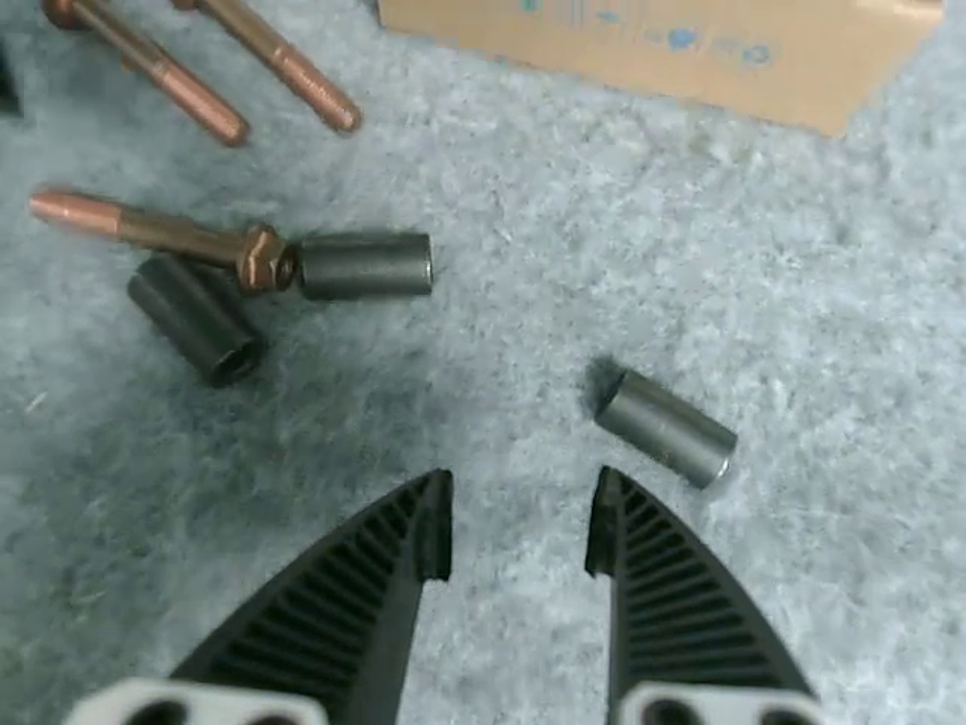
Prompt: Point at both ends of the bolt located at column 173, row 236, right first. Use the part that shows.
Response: column 296, row 268 and column 31, row 199

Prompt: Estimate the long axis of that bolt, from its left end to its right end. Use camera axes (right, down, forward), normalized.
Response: [0.96, 0.26, -0.13]

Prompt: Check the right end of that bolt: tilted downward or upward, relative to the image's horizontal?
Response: downward

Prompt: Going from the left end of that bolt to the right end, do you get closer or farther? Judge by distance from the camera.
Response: closer

